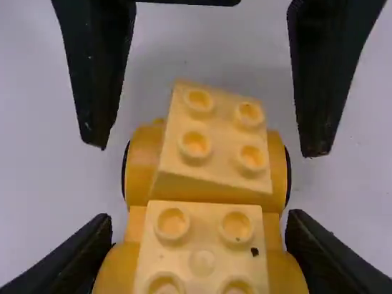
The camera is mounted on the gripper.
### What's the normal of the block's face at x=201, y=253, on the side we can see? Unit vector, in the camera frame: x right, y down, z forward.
[0.03, -0.59, -0.81]

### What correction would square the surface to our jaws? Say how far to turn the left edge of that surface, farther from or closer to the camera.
turn it 3° farther from the camera

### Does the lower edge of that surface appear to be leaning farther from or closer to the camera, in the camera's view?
closer

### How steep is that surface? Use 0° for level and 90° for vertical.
2°

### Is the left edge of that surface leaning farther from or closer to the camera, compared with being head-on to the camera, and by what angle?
2° closer

